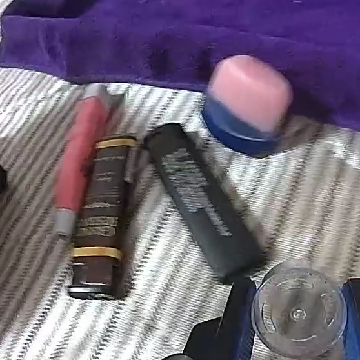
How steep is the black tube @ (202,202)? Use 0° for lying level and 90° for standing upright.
2 degrees.
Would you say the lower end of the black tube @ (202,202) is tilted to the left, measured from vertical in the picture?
No.
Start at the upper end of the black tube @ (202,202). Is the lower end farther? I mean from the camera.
No.
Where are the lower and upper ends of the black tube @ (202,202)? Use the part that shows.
(248,276) and (158,125)
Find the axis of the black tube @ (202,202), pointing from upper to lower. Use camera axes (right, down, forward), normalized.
[0.40, 0.70, -0.59]
